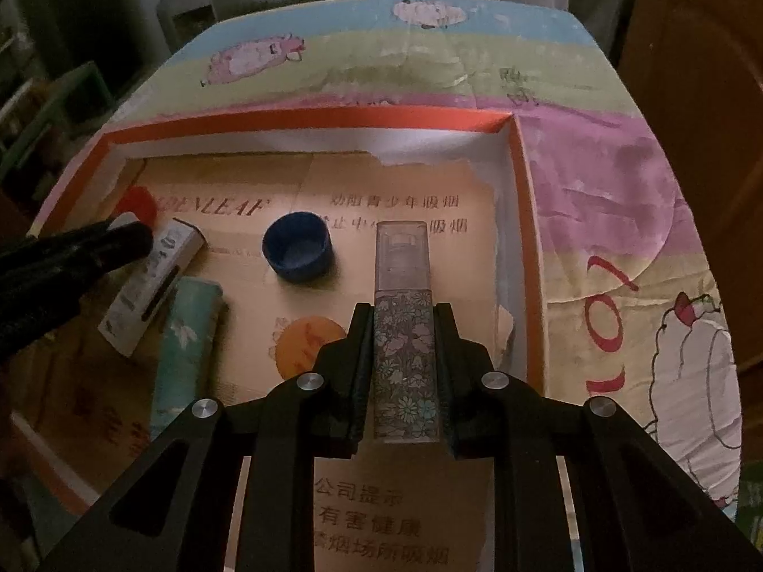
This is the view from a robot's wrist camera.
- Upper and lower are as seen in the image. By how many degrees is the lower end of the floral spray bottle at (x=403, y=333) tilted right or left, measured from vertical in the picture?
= right by 3 degrees
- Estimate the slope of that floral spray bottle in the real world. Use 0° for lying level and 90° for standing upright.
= 1 degree
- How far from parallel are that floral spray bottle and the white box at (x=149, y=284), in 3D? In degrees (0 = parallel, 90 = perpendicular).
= 26 degrees
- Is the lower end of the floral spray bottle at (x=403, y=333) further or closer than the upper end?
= closer
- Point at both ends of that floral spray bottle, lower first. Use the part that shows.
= (x=409, y=443) and (x=397, y=221)
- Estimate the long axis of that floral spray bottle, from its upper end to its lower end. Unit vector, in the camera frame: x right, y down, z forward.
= (0.01, 0.88, -0.47)
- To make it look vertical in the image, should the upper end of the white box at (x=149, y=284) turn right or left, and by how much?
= turn it left by 32 degrees
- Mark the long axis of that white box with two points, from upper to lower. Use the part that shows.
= (x=191, y=222) and (x=113, y=348)
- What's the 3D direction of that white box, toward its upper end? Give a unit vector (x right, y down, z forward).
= (0.42, -0.84, 0.33)
